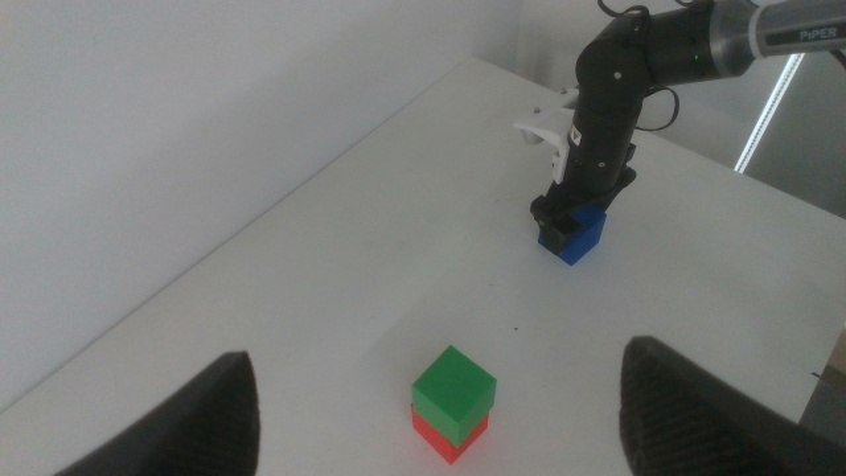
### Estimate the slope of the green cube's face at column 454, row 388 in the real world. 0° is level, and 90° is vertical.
2°

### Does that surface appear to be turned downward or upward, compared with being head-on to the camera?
up

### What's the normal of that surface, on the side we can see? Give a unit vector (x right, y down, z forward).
[-0.08, -0.62, -0.78]

